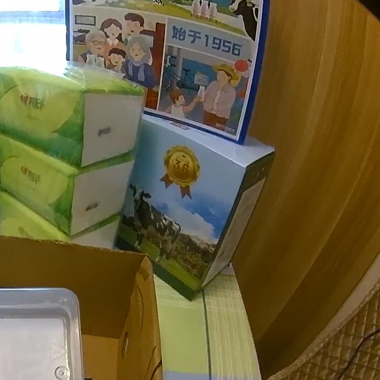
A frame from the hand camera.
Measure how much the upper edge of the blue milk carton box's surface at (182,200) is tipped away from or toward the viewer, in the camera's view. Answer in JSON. {"direction": "toward", "degrees": 19}
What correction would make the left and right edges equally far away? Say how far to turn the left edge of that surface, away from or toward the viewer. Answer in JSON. {"turn": "toward", "degrees": 30}
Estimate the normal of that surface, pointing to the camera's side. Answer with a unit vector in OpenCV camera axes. x=-0.46, y=0.26, z=-0.85
